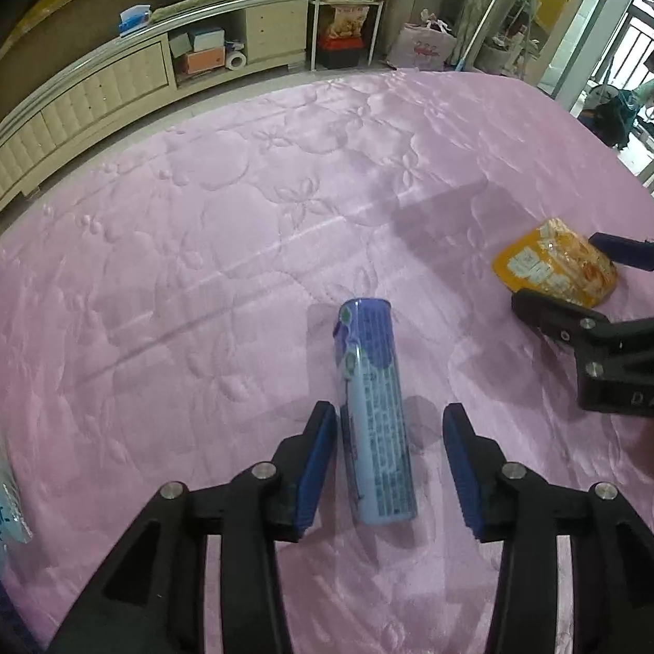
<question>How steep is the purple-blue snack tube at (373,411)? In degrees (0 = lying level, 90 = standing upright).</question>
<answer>3 degrees</answer>
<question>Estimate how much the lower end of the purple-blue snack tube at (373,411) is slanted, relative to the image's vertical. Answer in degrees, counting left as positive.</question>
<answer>-5</answer>
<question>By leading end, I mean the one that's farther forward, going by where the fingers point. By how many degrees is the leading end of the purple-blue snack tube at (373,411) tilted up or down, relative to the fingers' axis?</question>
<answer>55 degrees up</answer>
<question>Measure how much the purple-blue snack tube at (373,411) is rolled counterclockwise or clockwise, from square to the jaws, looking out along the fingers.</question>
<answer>7 degrees counterclockwise</answer>
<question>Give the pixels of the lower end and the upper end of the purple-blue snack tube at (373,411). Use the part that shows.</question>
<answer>(384,524) and (364,297)</answer>
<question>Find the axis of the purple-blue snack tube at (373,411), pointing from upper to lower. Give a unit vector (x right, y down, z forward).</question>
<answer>(0.03, 0.94, -0.35)</answer>
